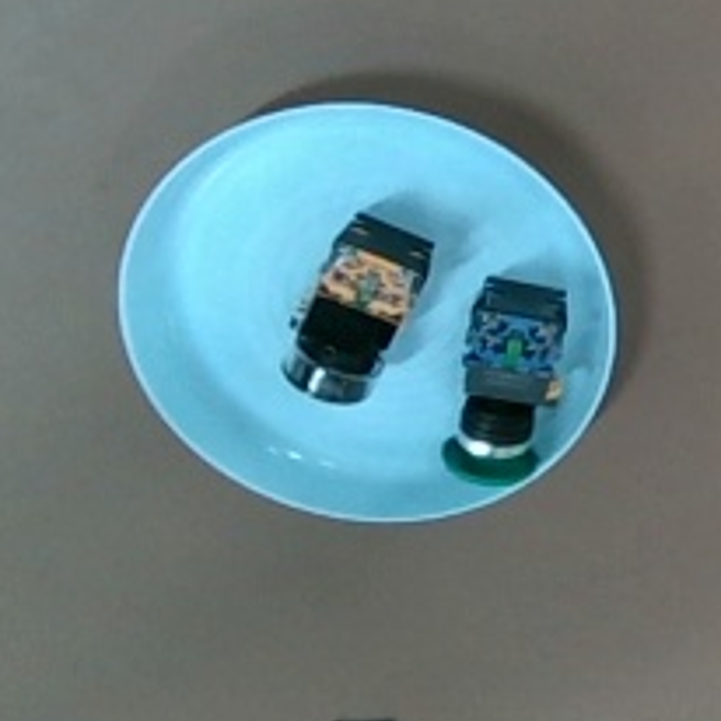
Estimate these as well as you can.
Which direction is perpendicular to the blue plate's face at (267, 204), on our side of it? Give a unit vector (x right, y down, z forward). [-0.20, 0.50, -0.84]
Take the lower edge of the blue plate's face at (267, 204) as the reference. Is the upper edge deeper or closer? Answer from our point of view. closer
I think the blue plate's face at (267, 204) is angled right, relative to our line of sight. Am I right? nope
